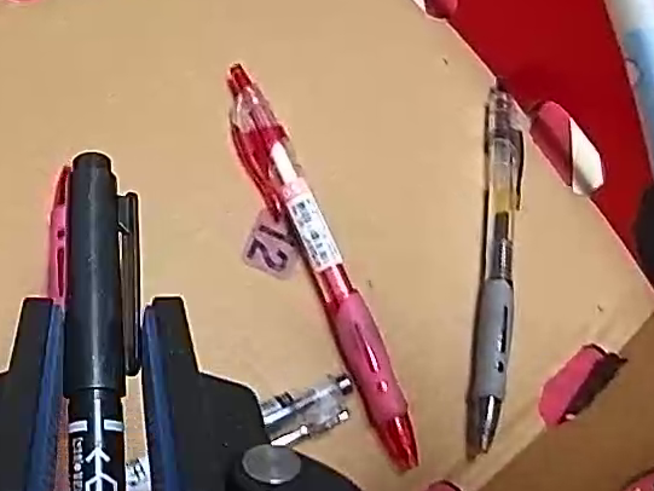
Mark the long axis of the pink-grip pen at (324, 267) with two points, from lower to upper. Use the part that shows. (414, 467) and (226, 68)
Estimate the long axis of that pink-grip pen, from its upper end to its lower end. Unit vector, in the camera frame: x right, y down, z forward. x=0.43, y=0.87, z=-0.24
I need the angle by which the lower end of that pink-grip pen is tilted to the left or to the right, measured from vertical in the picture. 25 degrees right
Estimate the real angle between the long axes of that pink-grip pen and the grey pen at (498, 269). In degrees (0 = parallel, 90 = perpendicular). 38 degrees
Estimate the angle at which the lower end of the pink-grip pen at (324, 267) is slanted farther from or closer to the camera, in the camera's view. 13 degrees closer
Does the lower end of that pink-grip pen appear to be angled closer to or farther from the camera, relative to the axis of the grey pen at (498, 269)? Farther
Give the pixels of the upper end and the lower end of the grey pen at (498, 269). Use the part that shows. (502, 83) and (477, 454)
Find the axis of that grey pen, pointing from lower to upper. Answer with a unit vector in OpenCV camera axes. x=0.17, y=-0.85, z=0.50
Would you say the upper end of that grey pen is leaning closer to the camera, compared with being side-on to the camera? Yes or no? No
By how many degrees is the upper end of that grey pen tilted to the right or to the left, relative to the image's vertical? 4 degrees right
